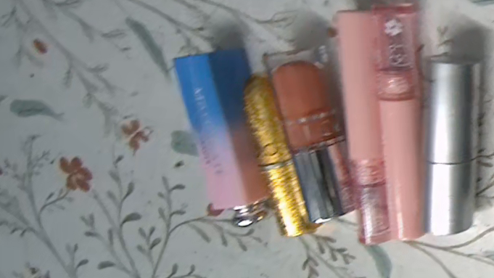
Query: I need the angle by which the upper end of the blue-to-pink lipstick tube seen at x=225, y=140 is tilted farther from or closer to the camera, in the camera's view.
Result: 5 degrees closer to the camera.
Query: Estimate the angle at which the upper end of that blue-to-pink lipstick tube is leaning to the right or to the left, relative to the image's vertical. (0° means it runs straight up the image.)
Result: 13 degrees to the left.
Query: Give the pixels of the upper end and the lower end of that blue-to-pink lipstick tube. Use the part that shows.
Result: x=205, y=51 and x=245, y=226
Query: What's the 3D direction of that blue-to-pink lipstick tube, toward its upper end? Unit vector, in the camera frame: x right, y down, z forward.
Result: (-0.20, -0.98, -0.09)
